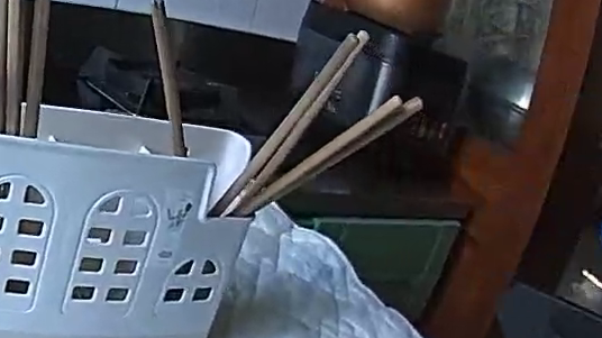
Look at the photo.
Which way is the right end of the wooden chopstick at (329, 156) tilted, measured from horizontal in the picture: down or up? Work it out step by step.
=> Ends: right (419, 96); left (237, 214)
Result: Up.
